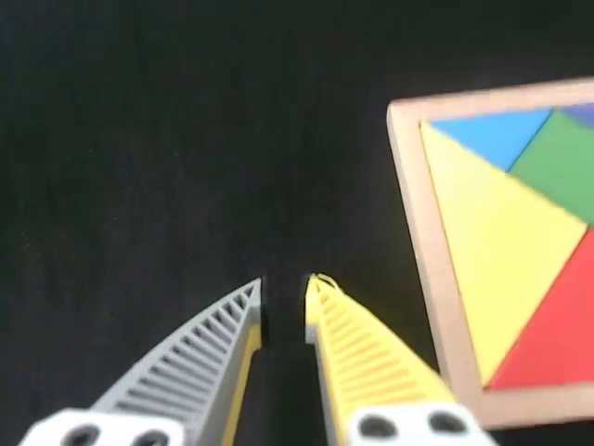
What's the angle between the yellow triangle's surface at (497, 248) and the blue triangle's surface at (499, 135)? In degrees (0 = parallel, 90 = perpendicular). 1°
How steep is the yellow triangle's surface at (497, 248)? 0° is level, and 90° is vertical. 1°
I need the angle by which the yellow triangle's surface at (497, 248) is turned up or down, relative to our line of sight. 14° up
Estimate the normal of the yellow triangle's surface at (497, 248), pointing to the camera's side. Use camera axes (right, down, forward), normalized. (0.01, -0.28, -0.96)
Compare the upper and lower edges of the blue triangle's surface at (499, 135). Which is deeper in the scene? upper
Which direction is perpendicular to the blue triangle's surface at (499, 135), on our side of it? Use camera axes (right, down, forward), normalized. (0.01, -0.28, -0.96)
